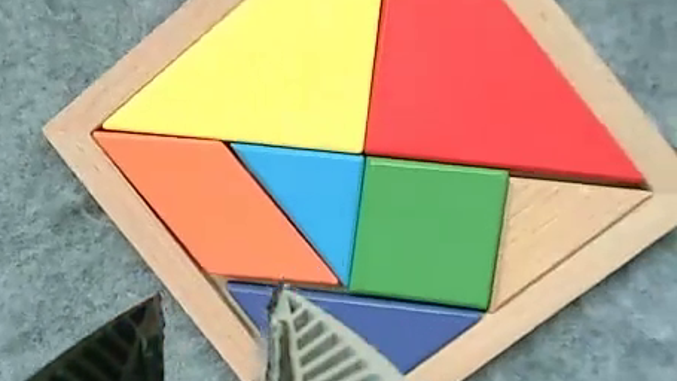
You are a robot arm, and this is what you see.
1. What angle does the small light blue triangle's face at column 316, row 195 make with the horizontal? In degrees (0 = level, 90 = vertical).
1°
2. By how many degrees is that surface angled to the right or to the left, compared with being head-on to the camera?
To the right by 4°
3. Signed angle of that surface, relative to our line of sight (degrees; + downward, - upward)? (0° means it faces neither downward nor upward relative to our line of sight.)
2
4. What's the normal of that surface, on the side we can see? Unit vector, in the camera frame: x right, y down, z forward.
(0.09, 0.02, -1.00)
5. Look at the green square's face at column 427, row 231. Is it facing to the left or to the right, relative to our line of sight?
To the right
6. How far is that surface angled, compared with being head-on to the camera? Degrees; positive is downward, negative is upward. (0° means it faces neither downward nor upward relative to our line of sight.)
5
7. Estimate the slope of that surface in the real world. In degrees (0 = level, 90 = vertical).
0°
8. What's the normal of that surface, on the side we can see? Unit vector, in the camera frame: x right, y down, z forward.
(0.10, 0.03, -0.99)
